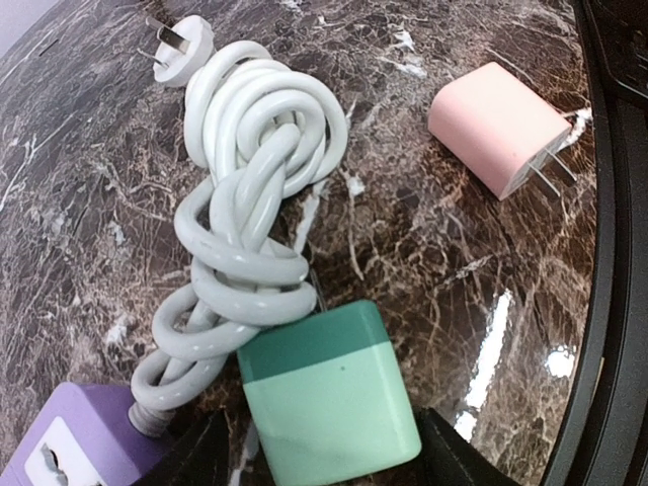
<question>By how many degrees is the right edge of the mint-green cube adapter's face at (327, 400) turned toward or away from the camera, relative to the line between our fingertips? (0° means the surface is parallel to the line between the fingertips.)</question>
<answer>7° toward</answer>
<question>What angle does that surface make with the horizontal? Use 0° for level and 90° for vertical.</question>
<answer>6°</answer>
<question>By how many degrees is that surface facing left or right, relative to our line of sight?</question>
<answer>7° left</answer>
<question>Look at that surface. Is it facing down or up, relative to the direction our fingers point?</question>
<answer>up</answer>
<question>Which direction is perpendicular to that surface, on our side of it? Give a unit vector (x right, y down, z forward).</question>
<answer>[-0.12, -0.30, -0.95]</answer>
